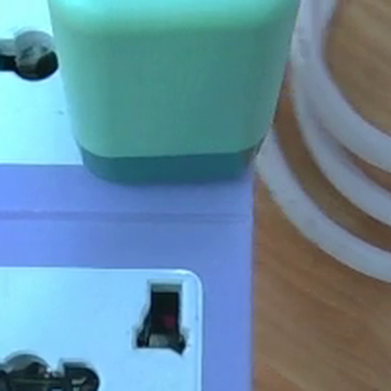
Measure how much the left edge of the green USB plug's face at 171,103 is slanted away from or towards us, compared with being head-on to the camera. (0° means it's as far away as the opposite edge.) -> towards by 1°
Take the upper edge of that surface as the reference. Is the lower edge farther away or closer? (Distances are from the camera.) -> farther away
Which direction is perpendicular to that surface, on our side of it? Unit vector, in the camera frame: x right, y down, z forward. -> (0.02, 0.88, -0.47)
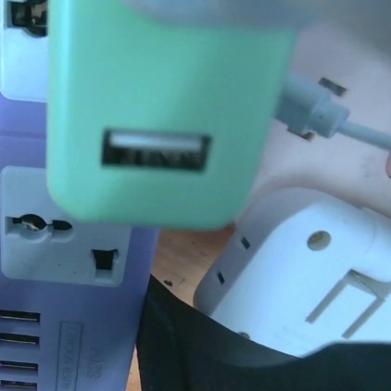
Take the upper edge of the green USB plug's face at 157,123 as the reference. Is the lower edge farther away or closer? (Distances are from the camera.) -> farther away
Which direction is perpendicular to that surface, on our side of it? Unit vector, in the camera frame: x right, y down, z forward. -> (0.18, 0.38, -0.91)
